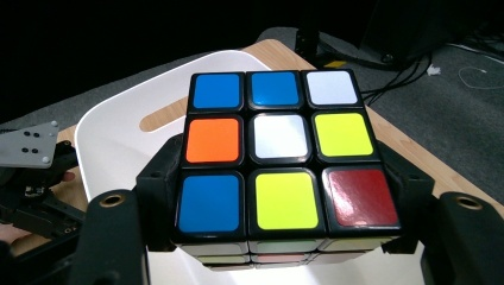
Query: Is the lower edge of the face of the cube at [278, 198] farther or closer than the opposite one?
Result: closer
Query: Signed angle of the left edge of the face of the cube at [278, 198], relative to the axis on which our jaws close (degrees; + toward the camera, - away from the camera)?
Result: -1
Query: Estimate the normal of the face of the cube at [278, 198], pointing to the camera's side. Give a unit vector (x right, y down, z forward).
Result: [-0.01, -0.52, -0.85]
